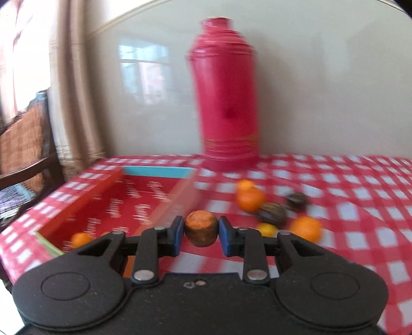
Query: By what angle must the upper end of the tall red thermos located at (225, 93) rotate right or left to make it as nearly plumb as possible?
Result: 0 degrees
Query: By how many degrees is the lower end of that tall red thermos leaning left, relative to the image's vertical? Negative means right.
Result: -7
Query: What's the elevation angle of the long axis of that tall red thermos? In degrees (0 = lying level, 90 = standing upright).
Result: 90 degrees
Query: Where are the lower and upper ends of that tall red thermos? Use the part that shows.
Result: (232, 171) and (214, 17)
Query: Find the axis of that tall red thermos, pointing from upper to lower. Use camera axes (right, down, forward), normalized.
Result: x=0.12, y=0.91, z=0.39
